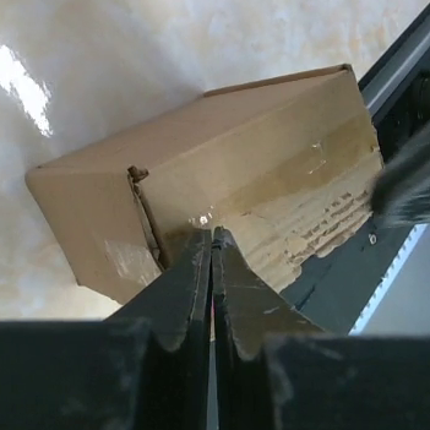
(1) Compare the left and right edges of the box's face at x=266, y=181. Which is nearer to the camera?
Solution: Left.
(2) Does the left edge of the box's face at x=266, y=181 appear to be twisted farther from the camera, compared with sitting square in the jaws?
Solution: No.
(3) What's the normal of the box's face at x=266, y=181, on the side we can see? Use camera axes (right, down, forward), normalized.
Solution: x=0.57, y=0.05, z=-0.82
